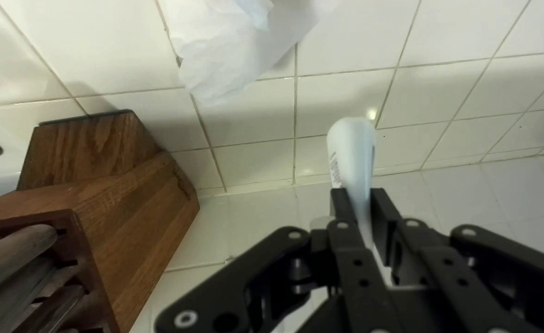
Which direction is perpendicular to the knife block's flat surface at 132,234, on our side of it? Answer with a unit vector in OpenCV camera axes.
x=0.98, y=-0.17, z=-0.06
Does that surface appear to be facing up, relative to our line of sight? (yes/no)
Yes.
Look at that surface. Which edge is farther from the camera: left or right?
The right edge.
